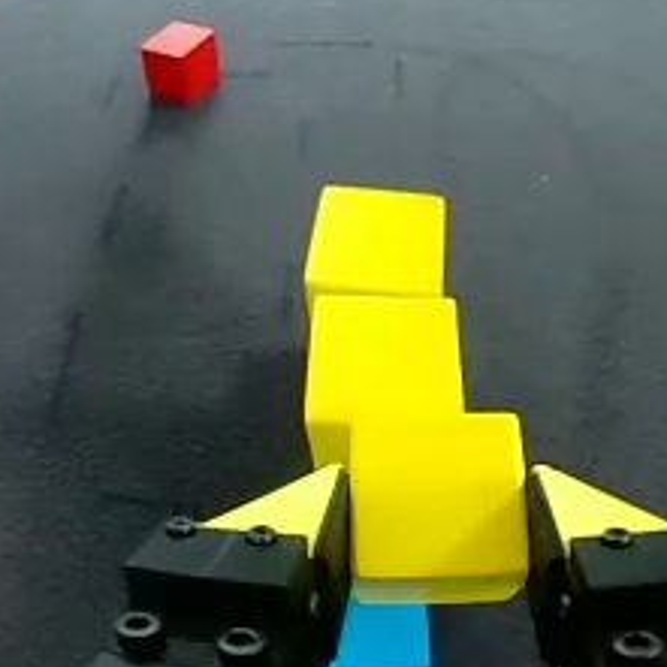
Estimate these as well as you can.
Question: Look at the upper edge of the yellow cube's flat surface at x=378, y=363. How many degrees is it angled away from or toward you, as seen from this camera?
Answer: away by 31°

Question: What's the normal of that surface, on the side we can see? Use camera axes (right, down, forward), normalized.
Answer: [-0.02, -0.55, -0.83]

